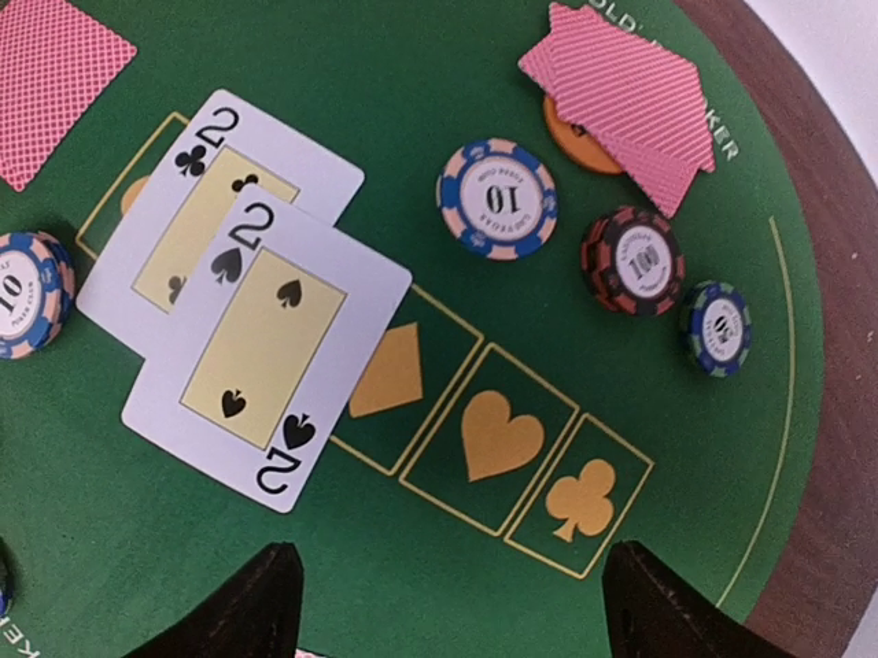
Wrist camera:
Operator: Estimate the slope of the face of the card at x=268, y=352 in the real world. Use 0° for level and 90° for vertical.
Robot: 0°
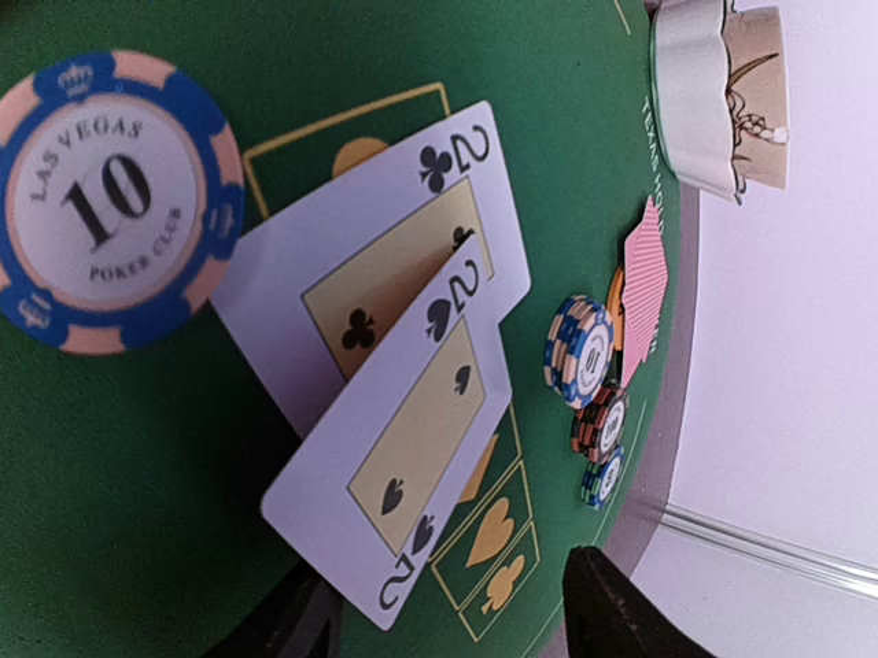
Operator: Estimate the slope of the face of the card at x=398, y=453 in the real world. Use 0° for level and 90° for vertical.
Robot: 10°
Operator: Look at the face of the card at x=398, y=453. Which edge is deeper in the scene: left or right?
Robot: the right edge
